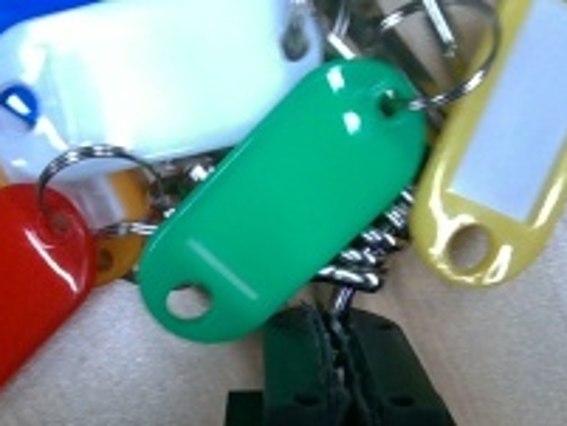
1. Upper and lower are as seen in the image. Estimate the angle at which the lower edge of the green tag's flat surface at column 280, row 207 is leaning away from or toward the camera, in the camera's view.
Away from the camera by 6 deg
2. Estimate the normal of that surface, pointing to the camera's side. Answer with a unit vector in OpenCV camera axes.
x=0.07, y=0.11, z=-0.99
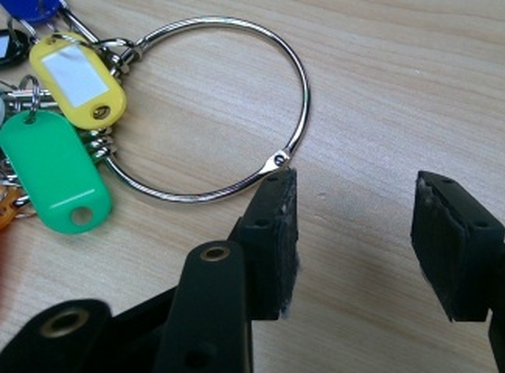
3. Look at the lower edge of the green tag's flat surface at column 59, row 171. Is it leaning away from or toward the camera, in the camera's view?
Toward the camera
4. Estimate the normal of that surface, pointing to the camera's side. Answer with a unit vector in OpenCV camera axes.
x=0.05, y=-0.22, z=-0.98
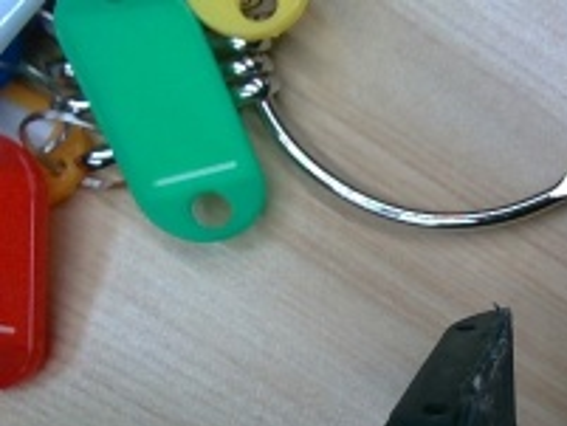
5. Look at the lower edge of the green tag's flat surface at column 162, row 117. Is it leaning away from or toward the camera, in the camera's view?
Toward the camera
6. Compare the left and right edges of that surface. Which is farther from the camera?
The left edge
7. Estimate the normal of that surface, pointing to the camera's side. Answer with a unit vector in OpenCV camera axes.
x=-0.17, y=-0.09, z=-0.98
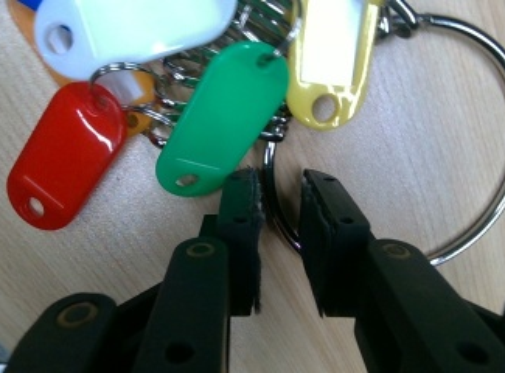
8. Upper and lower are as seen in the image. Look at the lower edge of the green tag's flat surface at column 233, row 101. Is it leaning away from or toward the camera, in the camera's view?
Away from the camera
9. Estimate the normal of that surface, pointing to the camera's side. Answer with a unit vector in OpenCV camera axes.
x=0.20, y=0.54, z=-0.82
